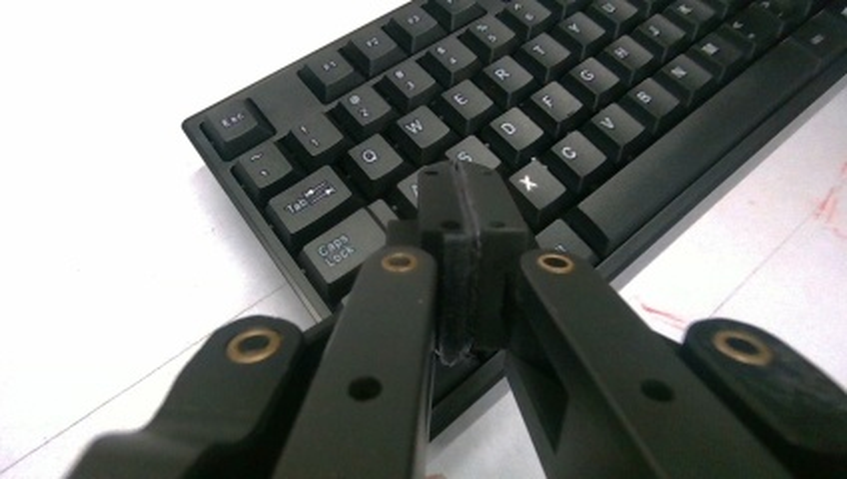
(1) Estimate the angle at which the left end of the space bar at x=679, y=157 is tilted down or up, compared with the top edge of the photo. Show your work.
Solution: Ends: left x=583, y=236; right x=808, y=52
Result: Down by 39°
